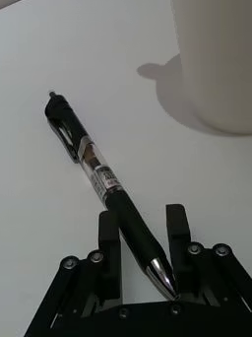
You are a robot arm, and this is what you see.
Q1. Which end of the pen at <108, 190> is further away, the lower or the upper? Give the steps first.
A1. Ends: lower <176, 297>; upper <47, 94>
Axis, upper to lower (right, down, forward): [0.47, 0.64, -0.60]
Result: upper

